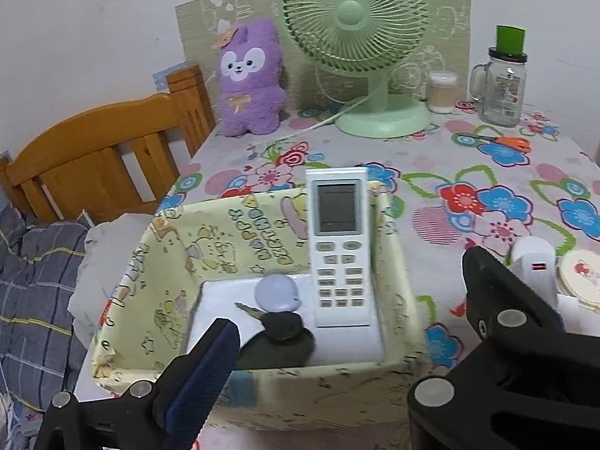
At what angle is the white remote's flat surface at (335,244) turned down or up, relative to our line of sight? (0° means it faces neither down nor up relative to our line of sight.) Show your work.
Normal (right, down, forward): (-0.17, 0.13, -0.98)
Result: Down by 11 degrees
